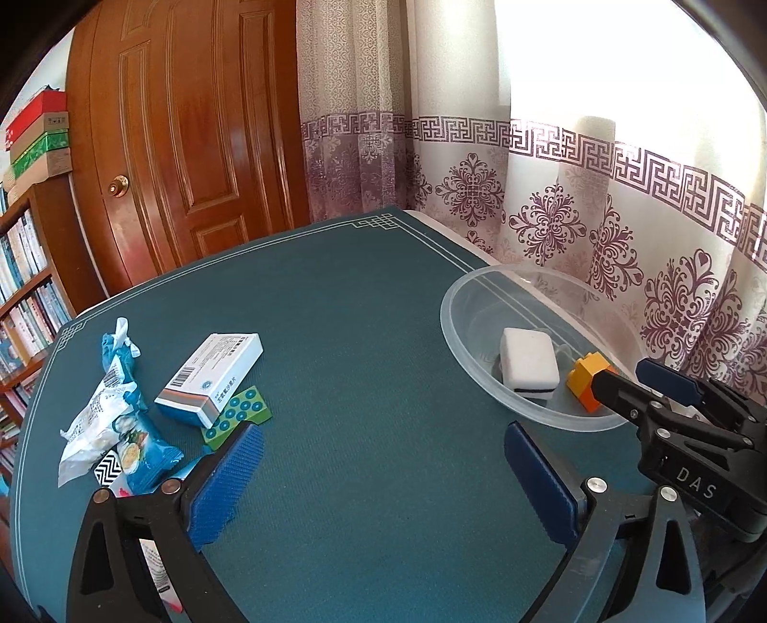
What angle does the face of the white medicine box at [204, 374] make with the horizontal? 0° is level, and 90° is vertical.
9 degrees.

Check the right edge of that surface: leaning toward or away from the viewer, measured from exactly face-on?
Toward.

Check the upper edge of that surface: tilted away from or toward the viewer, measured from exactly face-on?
Away.

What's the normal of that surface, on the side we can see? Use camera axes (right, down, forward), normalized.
(-0.12, -0.85, -0.51)

